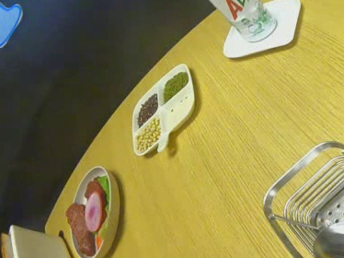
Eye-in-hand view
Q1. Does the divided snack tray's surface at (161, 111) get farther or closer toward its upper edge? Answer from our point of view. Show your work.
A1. Normal (right, down, forward): (-0.72, -0.47, -0.51)
Result: Farther.

